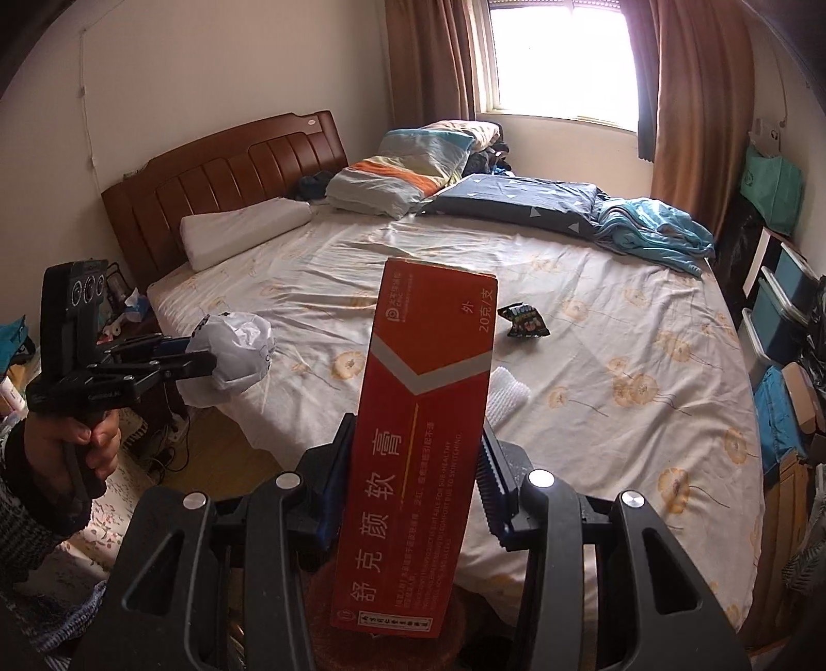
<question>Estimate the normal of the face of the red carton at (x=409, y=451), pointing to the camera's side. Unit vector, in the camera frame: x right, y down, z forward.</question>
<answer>x=0.04, y=-0.22, z=-0.97</answer>
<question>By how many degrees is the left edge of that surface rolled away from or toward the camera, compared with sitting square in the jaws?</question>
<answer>1° toward the camera</answer>
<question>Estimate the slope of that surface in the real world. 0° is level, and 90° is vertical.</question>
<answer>40°</answer>
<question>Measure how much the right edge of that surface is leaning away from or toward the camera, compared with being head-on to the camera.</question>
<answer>2° away from the camera</answer>
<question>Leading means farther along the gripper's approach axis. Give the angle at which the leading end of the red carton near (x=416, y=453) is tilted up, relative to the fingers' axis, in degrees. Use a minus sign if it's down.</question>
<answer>64</answer>
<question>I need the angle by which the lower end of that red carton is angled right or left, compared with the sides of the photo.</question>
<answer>9° left</answer>
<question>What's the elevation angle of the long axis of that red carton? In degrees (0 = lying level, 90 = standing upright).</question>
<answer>36°</answer>
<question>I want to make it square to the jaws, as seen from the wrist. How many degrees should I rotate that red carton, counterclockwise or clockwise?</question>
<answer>turn it 9° counterclockwise</answer>
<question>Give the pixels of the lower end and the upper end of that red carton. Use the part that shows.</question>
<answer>(x=385, y=636) and (x=442, y=264)</answer>
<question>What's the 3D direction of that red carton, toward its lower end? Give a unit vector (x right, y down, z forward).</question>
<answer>x=-0.14, y=0.96, z=-0.22</answer>
